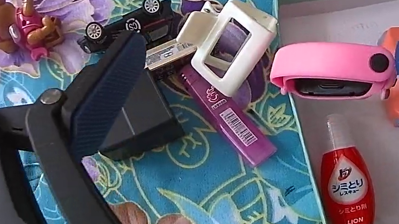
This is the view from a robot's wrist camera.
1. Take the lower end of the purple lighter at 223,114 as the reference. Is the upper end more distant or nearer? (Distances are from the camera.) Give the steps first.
Ends: upper 183,67; lower 266,159
Axis, lower to upper (right, down, forward): [-0.59, -0.75, 0.31]
Result: more distant
